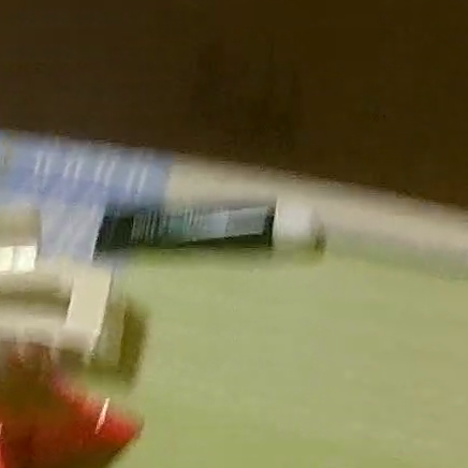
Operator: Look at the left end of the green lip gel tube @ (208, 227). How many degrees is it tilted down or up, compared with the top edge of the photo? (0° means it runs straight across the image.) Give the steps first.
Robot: Ends: left (94, 228); right (322, 227)
Result: 0 deg
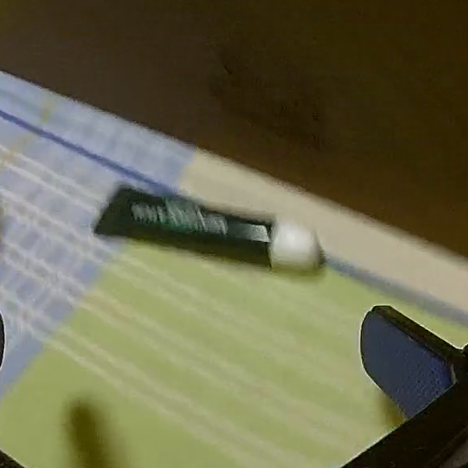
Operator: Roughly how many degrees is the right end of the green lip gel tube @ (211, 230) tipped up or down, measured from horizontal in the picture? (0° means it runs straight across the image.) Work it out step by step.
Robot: Ends: right (323, 255); left (99, 203)
Result: 13 deg down
